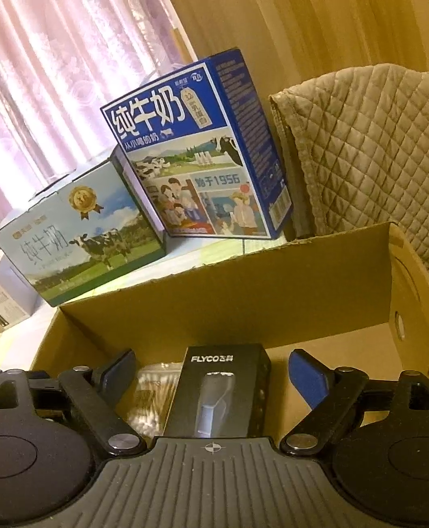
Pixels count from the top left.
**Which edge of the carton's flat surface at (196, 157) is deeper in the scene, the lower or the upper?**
the lower edge

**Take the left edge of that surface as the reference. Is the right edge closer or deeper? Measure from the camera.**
closer

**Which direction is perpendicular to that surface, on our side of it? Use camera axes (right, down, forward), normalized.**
[-0.47, 0.67, -0.57]

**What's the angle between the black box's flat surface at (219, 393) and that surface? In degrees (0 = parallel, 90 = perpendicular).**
88°

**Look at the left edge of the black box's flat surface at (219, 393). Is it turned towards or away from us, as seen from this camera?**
away from us

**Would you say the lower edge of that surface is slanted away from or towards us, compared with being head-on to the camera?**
towards us

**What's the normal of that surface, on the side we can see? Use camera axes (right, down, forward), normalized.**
[-0.36, -0.71, -0.60]

